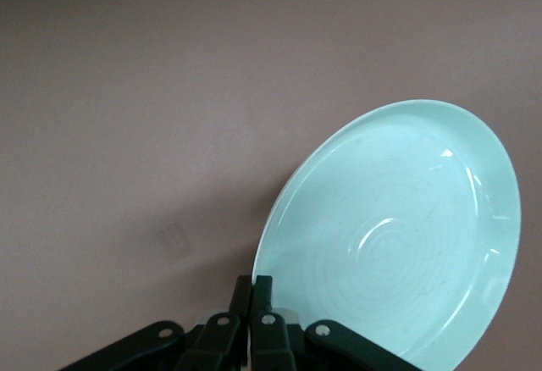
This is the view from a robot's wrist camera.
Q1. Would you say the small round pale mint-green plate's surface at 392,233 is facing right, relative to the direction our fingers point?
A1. Yes

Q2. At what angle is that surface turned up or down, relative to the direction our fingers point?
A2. 7 degrees down

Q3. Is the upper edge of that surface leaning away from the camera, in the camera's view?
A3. No

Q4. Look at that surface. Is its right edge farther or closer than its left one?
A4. Farther

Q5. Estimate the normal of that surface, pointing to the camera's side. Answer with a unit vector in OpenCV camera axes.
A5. (0.27, 0.23, -0.93)

